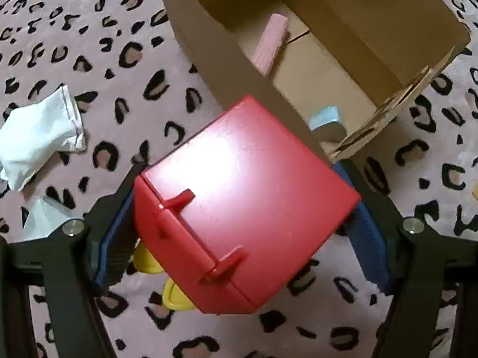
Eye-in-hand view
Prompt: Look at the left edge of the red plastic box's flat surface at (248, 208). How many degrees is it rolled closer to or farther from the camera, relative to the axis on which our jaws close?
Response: 0°

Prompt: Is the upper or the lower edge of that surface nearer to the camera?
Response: lower

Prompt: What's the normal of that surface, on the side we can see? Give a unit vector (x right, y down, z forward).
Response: [-0.01, -0.26, -0.97]

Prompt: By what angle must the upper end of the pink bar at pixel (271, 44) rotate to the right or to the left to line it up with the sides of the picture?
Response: turn it 23° left

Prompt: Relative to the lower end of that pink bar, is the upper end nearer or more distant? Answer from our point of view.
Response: more distant

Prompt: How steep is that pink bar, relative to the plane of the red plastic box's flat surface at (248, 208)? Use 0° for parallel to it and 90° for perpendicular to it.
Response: 8°

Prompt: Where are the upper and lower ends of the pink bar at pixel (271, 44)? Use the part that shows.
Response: (283, 14) and (258, 74)

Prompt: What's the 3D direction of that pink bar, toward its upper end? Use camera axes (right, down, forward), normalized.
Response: [0.37, -0.92, 0.10]

